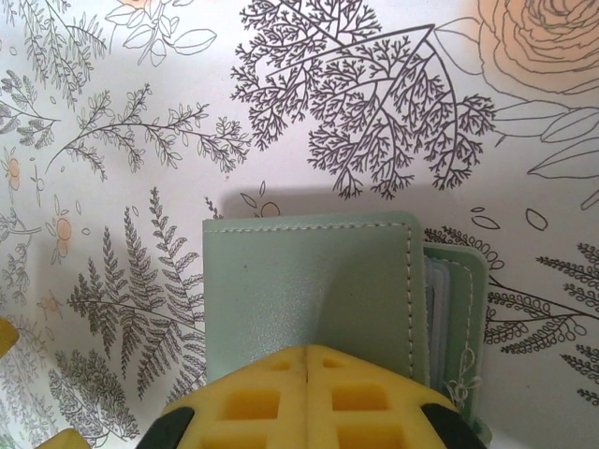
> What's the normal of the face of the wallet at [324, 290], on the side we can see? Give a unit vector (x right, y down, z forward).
(-0.43, 0.04, -0.90)
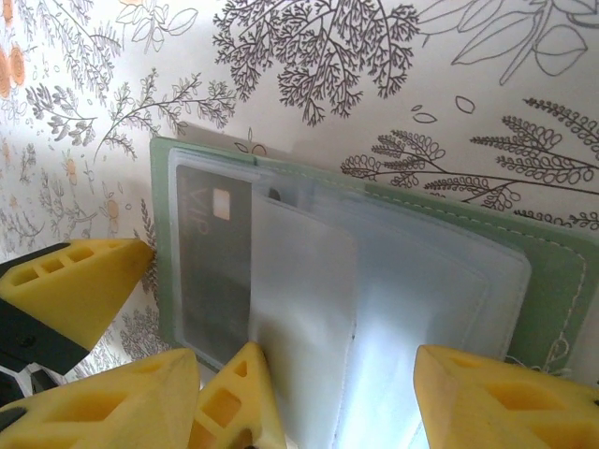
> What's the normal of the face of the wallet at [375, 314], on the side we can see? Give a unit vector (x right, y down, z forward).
(-0.50, 0.25, -0.83)
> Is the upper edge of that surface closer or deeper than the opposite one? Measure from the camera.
closer
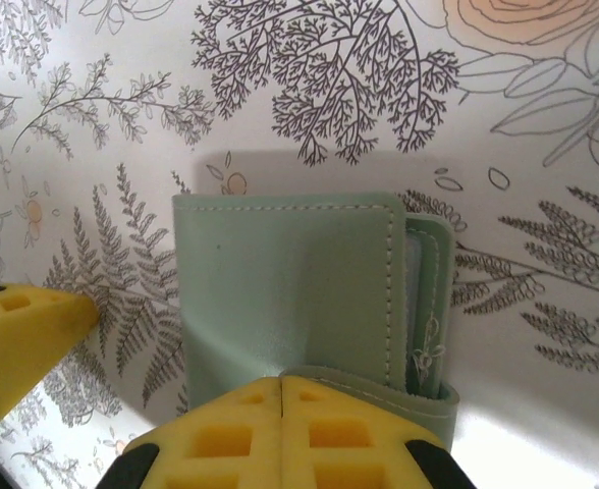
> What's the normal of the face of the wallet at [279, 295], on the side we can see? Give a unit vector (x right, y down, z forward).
(-0.51, 0.14, -0.85)
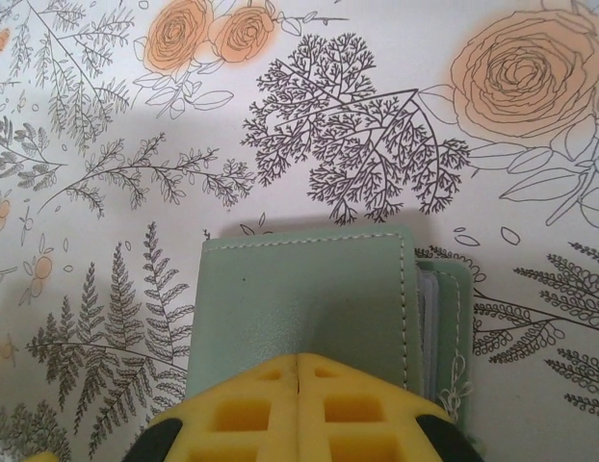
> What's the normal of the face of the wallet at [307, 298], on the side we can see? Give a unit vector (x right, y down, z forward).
(-0.37, -0.20, -0.90)
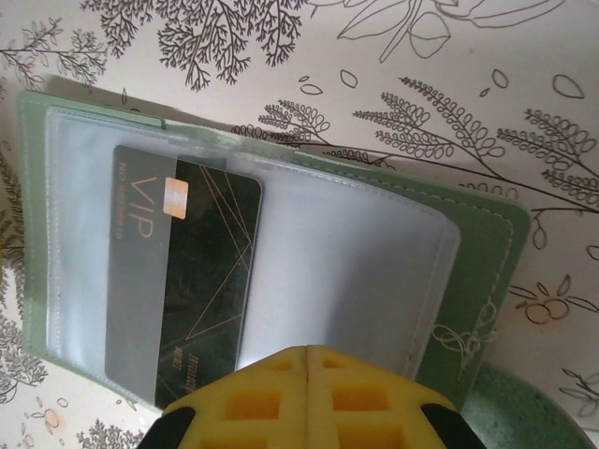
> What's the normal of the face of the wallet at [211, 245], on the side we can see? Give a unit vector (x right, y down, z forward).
(-0.38, 0.16, -0.91)
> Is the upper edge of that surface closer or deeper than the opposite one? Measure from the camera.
closer
